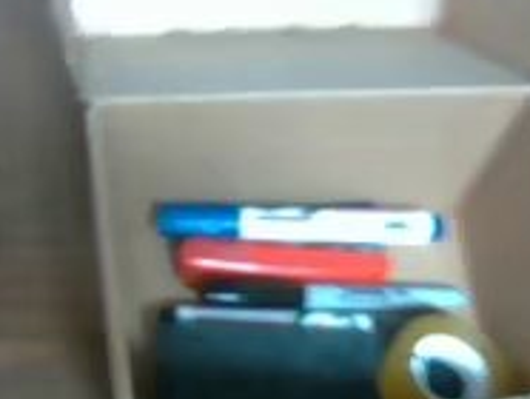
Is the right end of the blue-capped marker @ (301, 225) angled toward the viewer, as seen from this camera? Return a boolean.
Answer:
false
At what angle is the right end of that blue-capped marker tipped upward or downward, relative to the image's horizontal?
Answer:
2° down
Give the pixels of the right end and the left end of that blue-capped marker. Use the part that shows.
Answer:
(446, 230) and (158, 220)
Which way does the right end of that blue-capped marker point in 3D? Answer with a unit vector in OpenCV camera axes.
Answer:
(0.98, 0.04, 0.21)
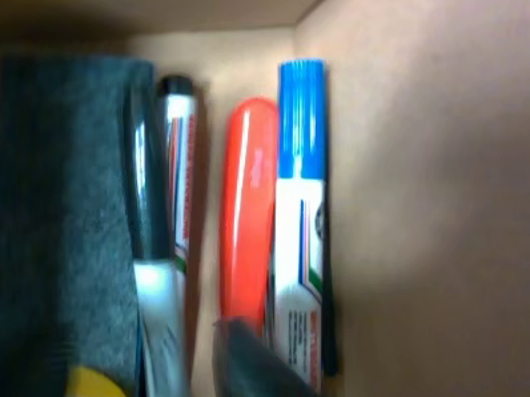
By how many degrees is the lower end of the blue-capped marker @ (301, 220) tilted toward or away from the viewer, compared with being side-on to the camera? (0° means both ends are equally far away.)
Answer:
7° away
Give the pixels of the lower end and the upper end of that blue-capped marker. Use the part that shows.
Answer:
(296, 387) and (304, 59)
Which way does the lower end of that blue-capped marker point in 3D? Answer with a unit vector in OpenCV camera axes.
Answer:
(-0.02, 1.00, 0.07)
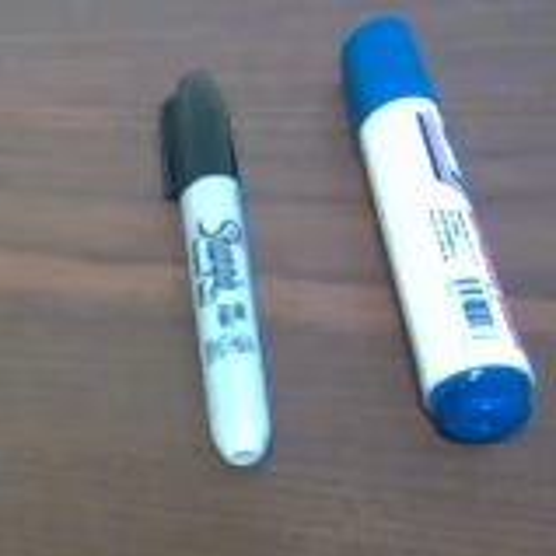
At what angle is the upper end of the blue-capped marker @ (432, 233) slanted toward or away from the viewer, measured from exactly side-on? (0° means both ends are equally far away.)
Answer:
51° away
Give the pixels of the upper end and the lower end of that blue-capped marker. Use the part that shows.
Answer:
(368, 22) and (496, 440)
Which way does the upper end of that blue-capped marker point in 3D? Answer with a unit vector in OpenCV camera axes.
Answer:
(-0.15, -0.63, 0.76)
